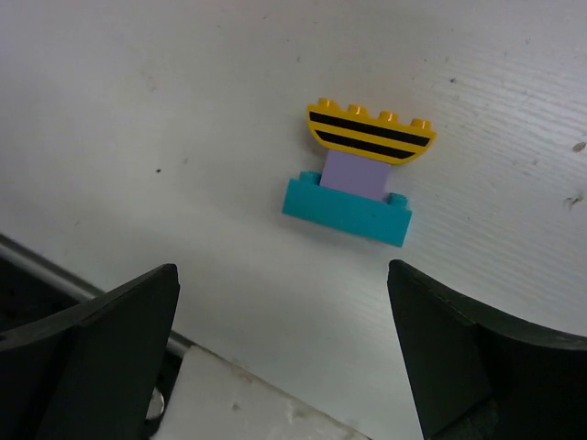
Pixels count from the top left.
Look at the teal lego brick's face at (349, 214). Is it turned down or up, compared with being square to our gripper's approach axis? Up
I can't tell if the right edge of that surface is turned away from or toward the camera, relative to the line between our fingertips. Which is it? Toward
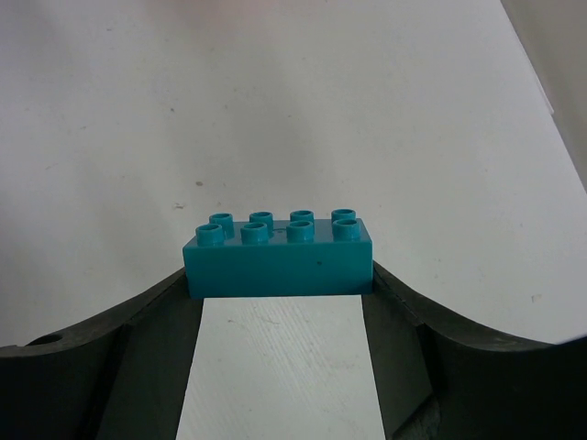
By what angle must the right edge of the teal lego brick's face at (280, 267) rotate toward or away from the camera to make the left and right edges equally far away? Turn it 6 deg away from the camera
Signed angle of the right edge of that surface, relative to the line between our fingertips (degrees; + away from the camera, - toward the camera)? -3
